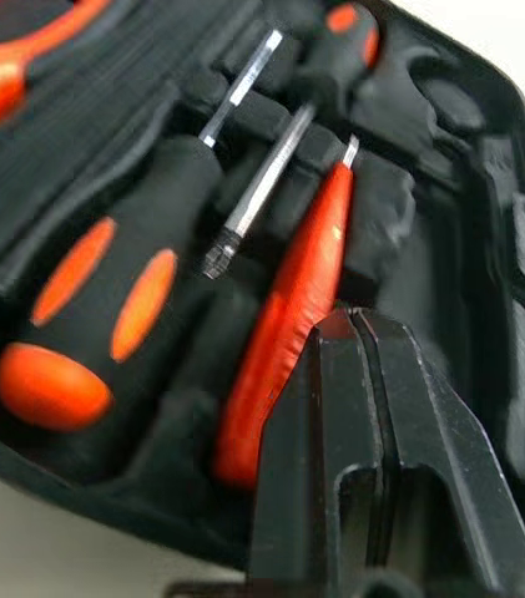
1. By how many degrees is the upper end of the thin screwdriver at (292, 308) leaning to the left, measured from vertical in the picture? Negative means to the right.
-23
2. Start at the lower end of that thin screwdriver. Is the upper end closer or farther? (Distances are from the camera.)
farther
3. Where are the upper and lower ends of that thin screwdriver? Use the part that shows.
(364, 141) and (218, 479)
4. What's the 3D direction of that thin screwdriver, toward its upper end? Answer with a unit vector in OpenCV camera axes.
(0.35, -0.72, 0.60)
